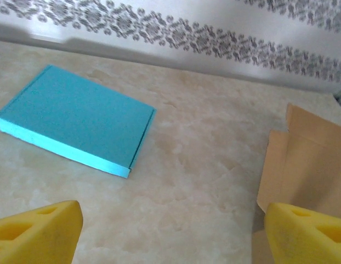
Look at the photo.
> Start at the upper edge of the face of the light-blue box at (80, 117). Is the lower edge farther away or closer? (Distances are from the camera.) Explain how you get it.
Normal (right, down, forward): x=0.31, y=-0.54, z=-0.78
Result: closer
